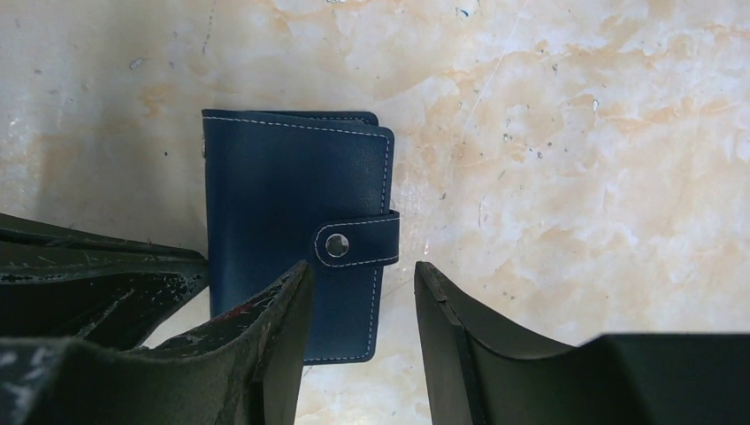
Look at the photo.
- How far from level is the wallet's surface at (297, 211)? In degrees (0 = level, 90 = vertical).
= 1°
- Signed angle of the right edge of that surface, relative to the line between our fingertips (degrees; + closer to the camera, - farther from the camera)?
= -10
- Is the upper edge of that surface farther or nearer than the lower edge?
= nearer
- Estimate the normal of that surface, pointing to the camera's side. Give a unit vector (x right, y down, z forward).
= x=0.18, y=0.18, z=-0.97
